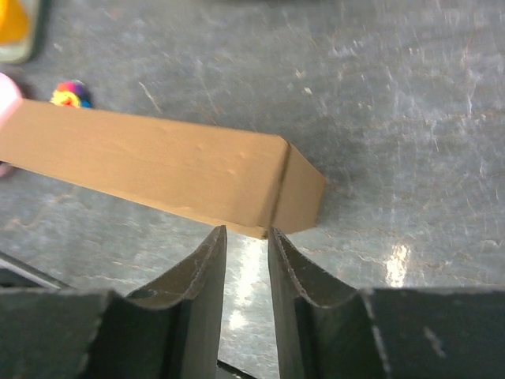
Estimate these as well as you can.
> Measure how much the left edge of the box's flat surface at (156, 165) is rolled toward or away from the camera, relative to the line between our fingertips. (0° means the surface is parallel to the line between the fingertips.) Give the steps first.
Normal (right, down, forward): (-0.26, -0.33, -0.91)
Line between the fingertips: (1.00, -0.01, 0.01)
Result: 15° away
